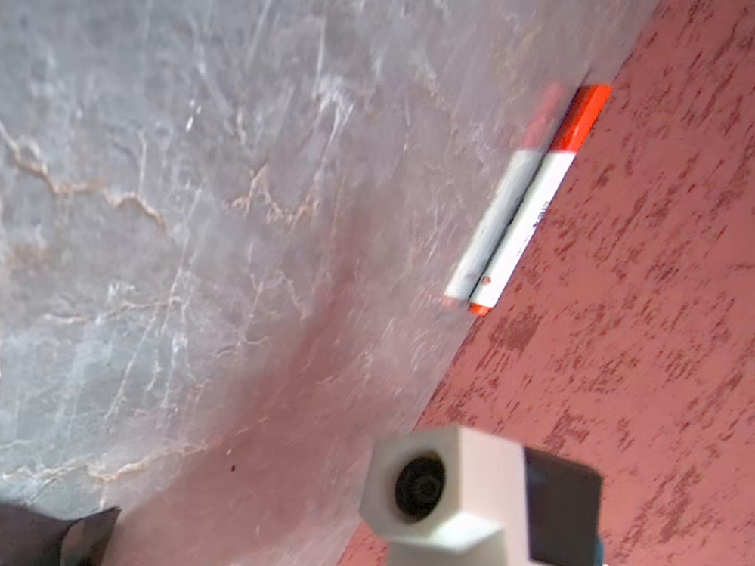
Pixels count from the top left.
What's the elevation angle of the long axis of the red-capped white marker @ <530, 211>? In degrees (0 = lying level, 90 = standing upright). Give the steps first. Ends: upper <599, 84>; lower <474, 314>
Axis, lower to upper (right, down, forward): (0.33, -0.94, -0.06)
Up: (0.92, 0.32, -0.22)
Result: 1 degree
